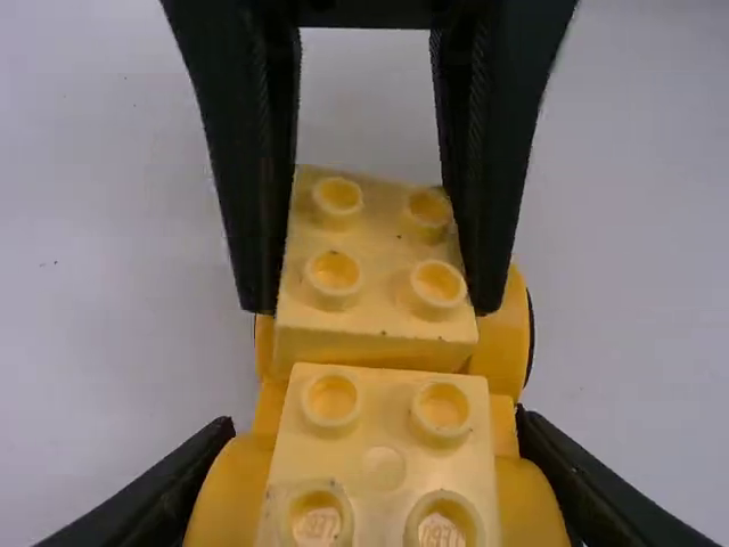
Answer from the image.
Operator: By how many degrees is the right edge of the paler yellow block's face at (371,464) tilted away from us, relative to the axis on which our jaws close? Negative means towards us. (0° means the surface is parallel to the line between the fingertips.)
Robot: 3
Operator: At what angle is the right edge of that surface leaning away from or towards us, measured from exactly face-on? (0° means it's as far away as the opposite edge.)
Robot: Away from us by 3°.
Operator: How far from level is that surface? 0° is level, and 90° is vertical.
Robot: 2°.
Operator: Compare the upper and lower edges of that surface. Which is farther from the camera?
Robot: The upper edge.
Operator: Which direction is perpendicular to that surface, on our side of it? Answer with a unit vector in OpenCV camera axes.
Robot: (0.03, -0.61, -0.79)
